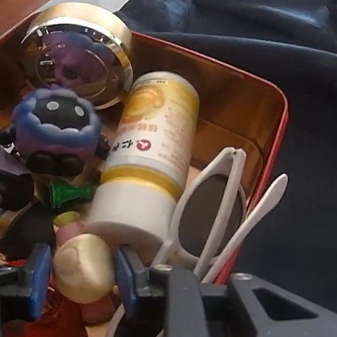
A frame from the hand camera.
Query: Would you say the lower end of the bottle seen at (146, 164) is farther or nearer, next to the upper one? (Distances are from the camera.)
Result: Nearer
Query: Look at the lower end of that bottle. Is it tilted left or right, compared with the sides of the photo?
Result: Left
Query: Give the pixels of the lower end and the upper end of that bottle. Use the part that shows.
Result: (120, 255) and (170, 72)
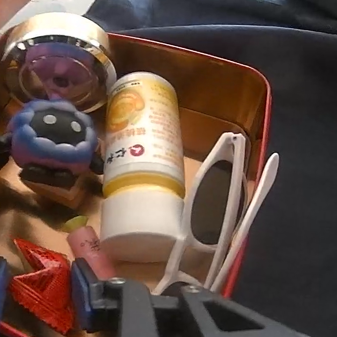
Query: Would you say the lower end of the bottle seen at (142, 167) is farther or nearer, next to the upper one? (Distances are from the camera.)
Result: Nearer
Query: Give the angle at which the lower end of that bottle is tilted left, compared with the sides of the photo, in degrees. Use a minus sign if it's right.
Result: 0
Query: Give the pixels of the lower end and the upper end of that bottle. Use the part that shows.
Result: (139, 262) and (140, 72)
